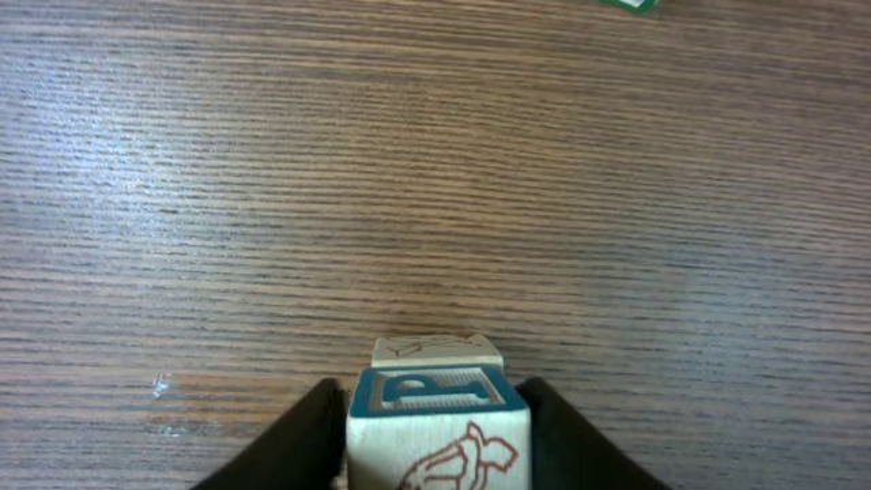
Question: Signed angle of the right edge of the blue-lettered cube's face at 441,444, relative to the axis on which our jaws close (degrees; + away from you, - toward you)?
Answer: 5

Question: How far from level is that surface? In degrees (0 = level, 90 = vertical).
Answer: 2 deg

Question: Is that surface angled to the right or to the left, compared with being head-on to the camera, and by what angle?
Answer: 6 deg to the right

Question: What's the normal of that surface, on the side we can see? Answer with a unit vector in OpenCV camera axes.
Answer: [0.08, -0.04, -1.00]

